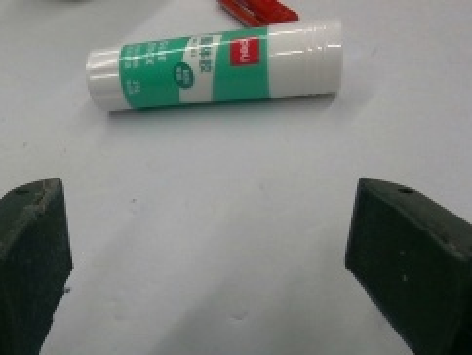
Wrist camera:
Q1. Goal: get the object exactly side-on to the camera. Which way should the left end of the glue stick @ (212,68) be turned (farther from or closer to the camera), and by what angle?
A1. turn it 9 deg closer to the camera

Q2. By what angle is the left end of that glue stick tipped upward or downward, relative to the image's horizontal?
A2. 8 deg down

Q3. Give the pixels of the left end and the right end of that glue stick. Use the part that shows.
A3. (89,86) and (342,51)

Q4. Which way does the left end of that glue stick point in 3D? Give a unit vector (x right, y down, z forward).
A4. (-0.99, 0.07, 0.12)

